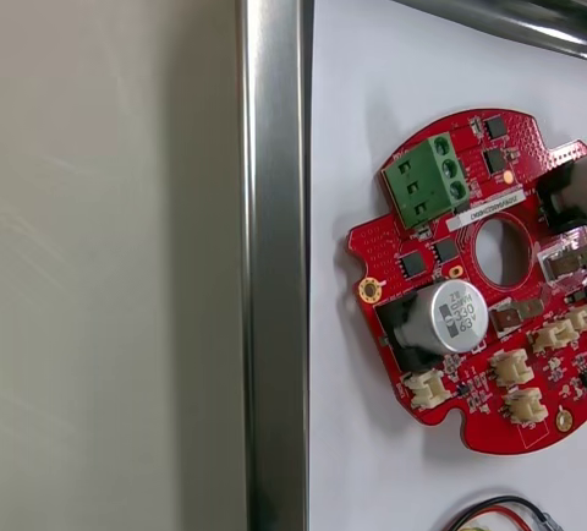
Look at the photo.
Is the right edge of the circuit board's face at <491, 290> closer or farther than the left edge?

farther

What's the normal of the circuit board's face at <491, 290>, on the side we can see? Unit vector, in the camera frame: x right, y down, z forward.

x=0.40, y=-0.11, z=-0.91

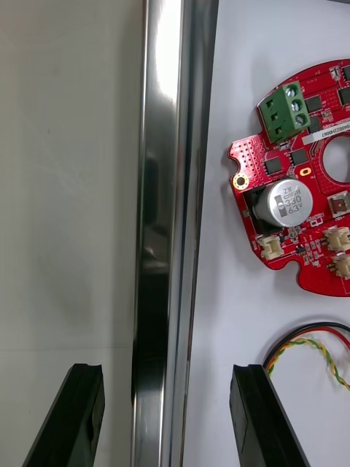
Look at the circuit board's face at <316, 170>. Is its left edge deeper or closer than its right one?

closer

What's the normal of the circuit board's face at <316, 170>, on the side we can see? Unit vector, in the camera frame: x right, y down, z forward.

x=0.07, y=0.04, z=-1.00

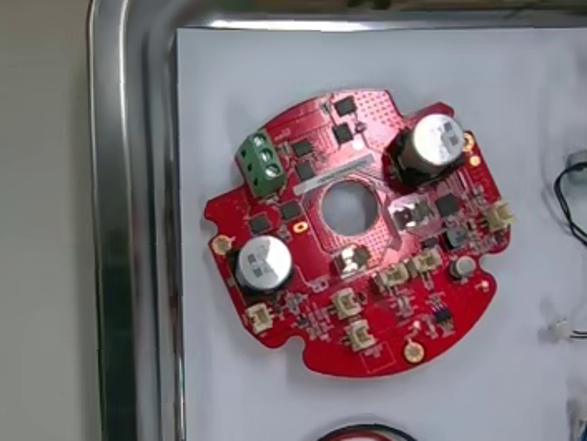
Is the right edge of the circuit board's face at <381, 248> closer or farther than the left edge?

farther

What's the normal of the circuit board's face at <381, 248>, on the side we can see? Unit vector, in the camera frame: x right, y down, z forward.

x=0.14, y=-0.23, z=-0.96

